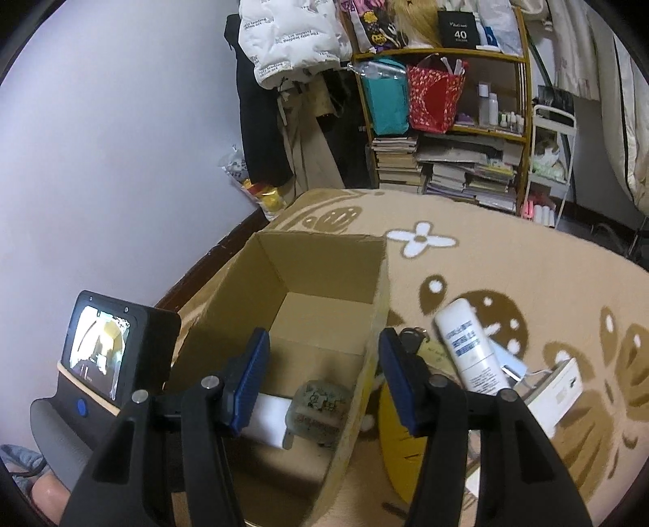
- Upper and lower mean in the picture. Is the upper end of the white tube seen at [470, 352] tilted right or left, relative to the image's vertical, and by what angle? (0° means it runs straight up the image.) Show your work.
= Ends: upper [445, 307]; lower [492, 397]
Result: 27° left
